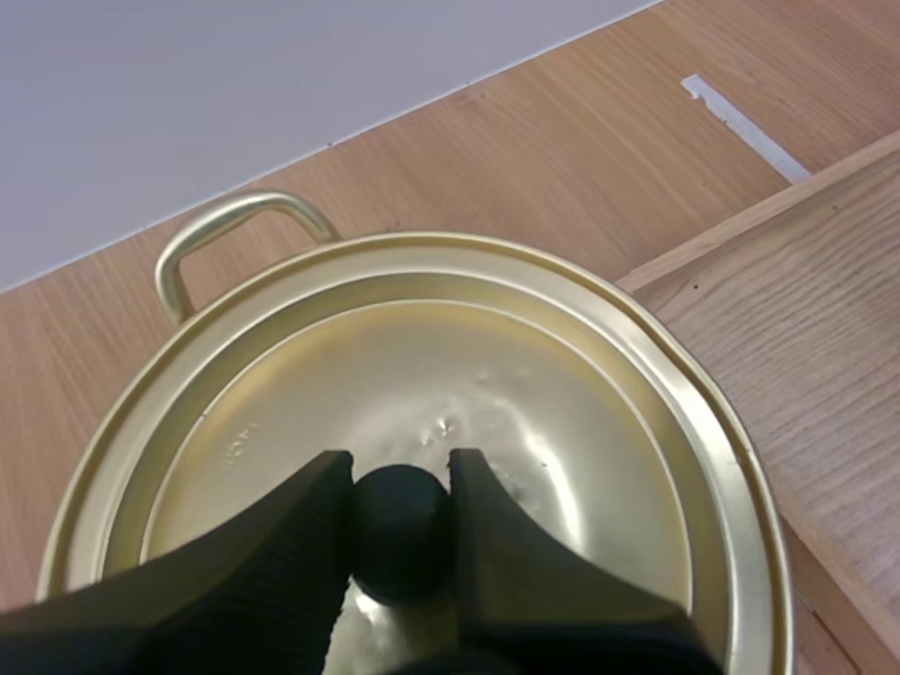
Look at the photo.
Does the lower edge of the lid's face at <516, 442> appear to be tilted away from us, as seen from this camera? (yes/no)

no

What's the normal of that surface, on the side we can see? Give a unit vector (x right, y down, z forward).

x=-0.07, y=-0.44, z=-0.89

